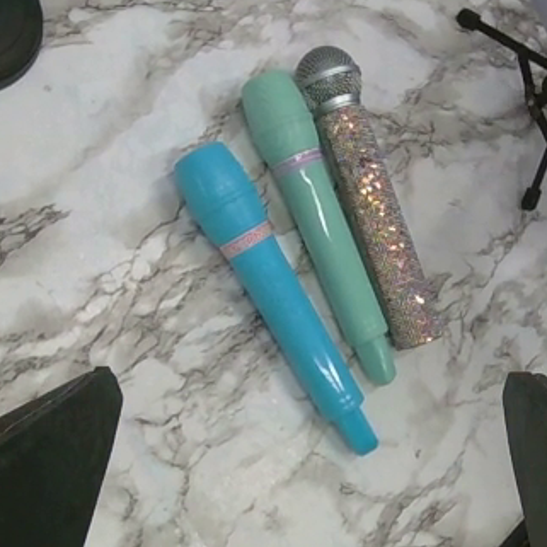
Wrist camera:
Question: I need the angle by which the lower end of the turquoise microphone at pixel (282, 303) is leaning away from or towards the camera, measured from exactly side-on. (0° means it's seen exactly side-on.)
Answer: away from the camera by 10 degrees

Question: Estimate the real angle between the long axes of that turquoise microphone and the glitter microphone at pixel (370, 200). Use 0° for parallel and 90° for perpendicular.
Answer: 12 degrees

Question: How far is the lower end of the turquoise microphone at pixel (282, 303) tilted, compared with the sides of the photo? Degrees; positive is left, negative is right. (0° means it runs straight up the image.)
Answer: -30

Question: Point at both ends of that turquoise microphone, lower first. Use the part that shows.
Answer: (369, 452) and (194, 150)

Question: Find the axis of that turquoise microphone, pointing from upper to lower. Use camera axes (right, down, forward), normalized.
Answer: [0.49, 0.86, 0.11]

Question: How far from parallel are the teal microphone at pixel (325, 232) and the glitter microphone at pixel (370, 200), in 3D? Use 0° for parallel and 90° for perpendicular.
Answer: 4 degrees

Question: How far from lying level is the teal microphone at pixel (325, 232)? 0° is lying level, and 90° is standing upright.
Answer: 4 degrees

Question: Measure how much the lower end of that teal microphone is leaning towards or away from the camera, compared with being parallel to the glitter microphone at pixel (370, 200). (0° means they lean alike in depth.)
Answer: away from the camera by 3 degrees

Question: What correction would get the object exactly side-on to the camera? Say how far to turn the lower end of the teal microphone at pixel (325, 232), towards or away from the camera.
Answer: 0 degrees

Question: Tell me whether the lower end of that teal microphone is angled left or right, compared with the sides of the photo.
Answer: right

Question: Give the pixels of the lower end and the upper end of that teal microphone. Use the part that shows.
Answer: (387, 382) and (259, 75)

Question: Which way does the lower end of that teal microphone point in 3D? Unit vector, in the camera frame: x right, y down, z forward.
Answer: [0.39, 0.92, 0.03]

